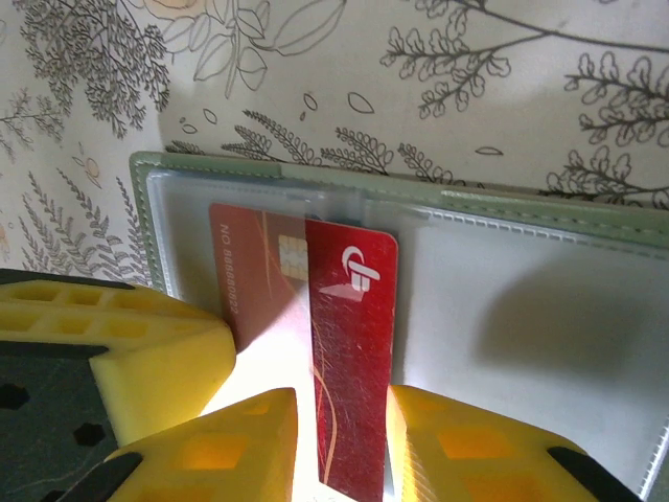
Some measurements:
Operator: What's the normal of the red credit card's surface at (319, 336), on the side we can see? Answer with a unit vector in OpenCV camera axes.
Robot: x=-0.53, y=0.32, z=-0.78
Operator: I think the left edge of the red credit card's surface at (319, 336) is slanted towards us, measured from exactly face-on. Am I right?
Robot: no
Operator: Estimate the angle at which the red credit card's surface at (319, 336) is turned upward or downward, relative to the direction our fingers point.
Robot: 3 degrees up
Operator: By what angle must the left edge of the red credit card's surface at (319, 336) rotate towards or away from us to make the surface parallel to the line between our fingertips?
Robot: turn it 32 degrees towards us
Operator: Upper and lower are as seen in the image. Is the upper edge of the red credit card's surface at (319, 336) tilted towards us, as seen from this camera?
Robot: yes
